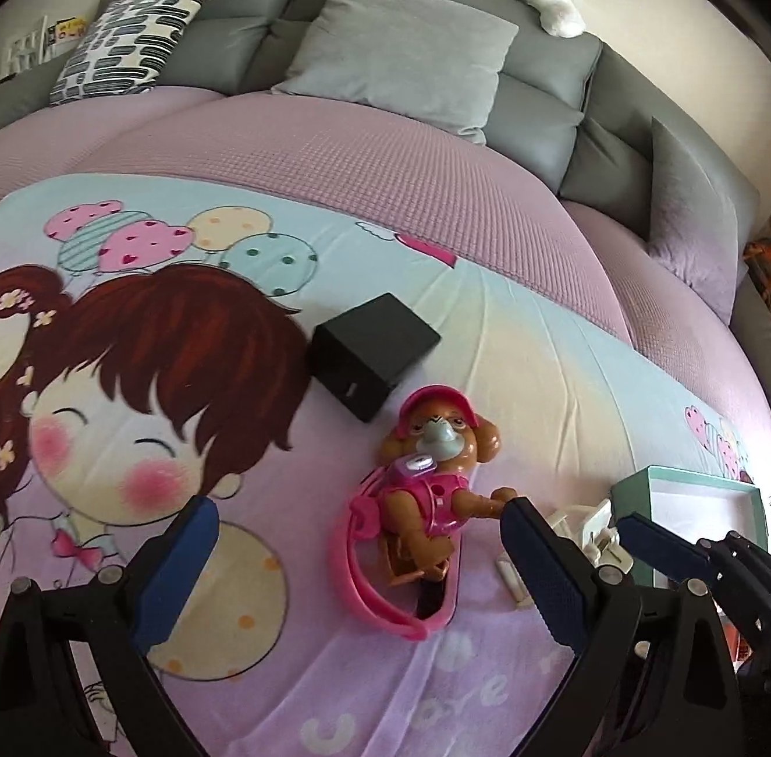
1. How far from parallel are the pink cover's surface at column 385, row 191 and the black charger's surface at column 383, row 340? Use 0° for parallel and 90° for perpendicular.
10°
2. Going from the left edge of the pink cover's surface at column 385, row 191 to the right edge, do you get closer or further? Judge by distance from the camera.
Further
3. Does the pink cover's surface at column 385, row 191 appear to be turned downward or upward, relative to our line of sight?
Upward
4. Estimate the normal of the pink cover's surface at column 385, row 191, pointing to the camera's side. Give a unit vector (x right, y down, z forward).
x=0.28, y=-0.51, z=-0.81
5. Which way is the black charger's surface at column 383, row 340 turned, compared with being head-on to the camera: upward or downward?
Upward
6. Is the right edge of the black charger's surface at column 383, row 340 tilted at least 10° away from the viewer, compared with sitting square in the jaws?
Yes
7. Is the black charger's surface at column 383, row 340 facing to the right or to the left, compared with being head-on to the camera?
To the right
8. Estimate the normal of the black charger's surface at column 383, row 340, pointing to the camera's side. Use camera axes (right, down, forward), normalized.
x=0.39, y=-0.60, z=-0.70
